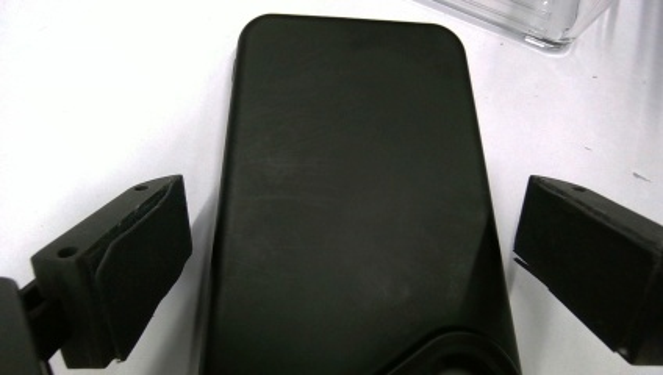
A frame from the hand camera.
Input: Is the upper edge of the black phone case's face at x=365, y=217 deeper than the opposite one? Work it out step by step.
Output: Normal (right, down, forward): x=0.07, y=-0.34, z=-0.94
Result: yes
